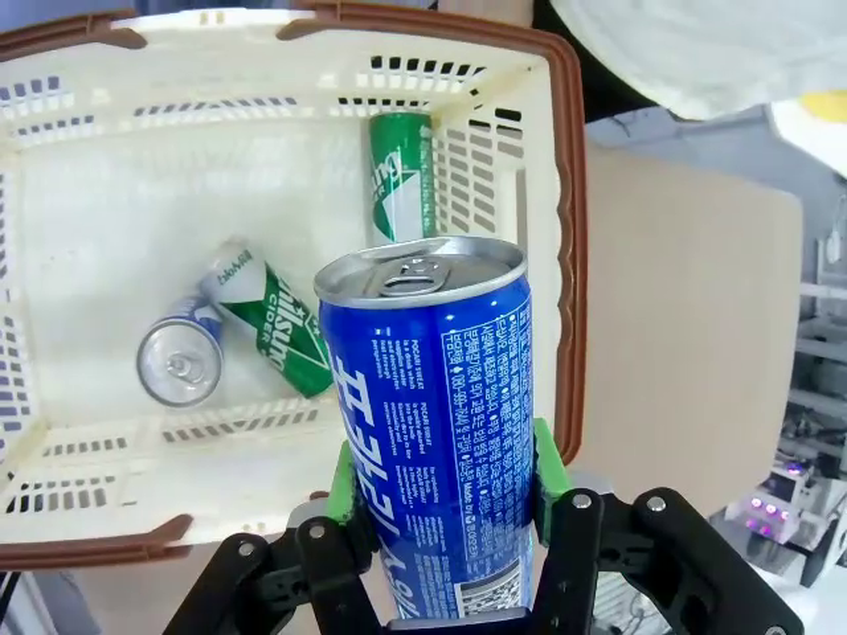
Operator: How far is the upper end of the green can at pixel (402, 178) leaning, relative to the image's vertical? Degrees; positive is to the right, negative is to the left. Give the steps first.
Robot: Ends: upper (401, 113); lower (404, 244)
Result: -2
